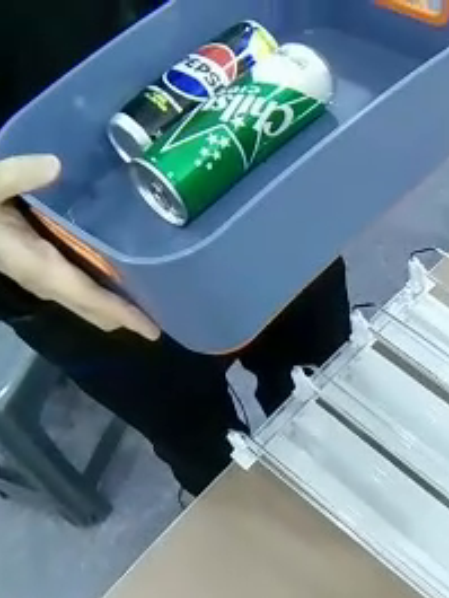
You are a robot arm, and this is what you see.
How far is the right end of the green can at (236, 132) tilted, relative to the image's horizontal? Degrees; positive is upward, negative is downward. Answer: 37
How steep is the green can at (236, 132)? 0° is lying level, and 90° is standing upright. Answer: 1 deg
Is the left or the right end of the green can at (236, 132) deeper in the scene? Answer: the right end
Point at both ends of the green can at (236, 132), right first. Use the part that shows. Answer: (327, 65) and (148, 203)
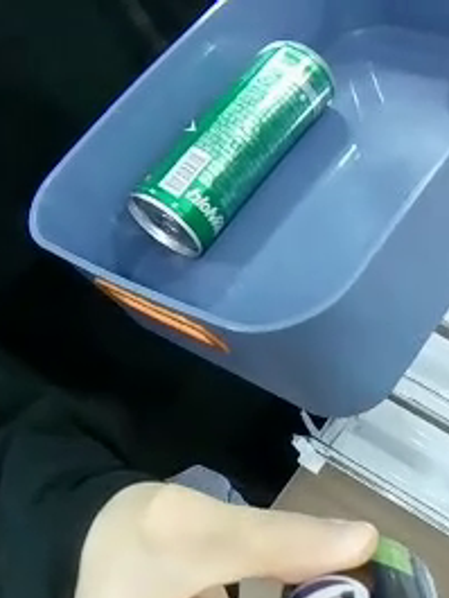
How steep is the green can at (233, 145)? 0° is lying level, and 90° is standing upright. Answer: 1 deg
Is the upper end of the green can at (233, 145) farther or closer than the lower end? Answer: farther
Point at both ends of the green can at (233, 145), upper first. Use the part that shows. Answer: (315, 54) and (155, 239)
